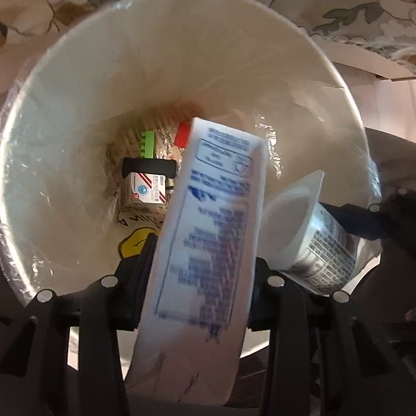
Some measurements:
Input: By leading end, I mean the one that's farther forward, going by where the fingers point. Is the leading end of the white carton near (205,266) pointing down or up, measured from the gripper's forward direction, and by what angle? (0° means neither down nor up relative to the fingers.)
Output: Up by 46°
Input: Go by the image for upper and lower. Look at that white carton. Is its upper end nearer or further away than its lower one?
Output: Further away
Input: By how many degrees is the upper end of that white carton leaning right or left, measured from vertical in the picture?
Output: Right by 12°
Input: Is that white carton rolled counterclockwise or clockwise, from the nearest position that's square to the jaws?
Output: Clockwise
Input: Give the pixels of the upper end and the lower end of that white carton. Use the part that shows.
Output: (230,123) and (173,404)
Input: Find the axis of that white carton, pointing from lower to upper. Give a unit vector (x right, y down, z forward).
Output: (0.18, -0.90, 0.39)
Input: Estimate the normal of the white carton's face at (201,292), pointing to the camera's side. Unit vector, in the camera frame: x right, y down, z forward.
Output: (0.21, -0.36, -0.91)
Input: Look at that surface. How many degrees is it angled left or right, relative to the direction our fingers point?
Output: Right by 11°
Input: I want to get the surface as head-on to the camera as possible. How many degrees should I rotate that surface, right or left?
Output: Turn it left by 11°
